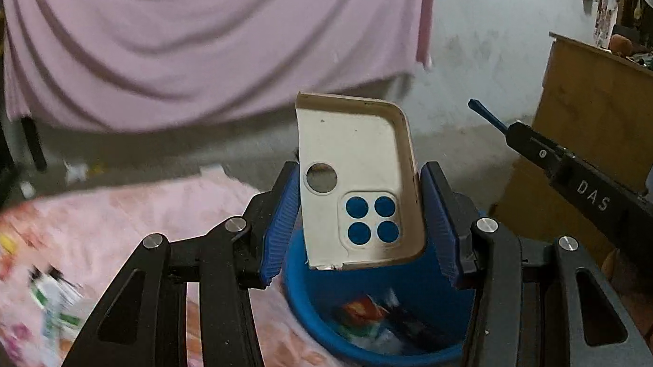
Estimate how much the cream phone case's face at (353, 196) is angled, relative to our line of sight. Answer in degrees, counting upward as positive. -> 13
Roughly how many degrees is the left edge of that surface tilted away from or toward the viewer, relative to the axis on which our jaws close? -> Toward by 7 deg.
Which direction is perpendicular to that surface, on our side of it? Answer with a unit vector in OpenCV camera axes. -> (0.04, -0.27, -0.96)
